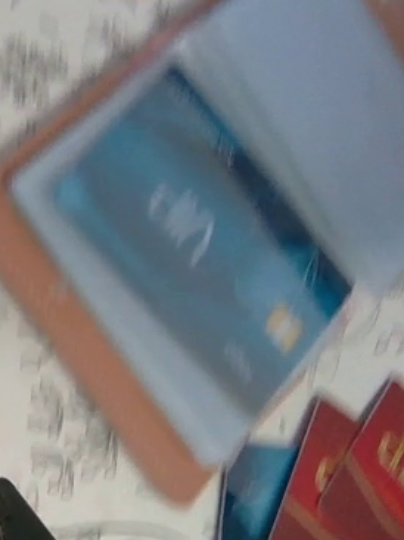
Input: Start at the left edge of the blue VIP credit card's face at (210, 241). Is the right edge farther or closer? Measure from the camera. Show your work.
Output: Normal (right, down, forward): [0.63, -0.04, -0.78]
Result: Farther
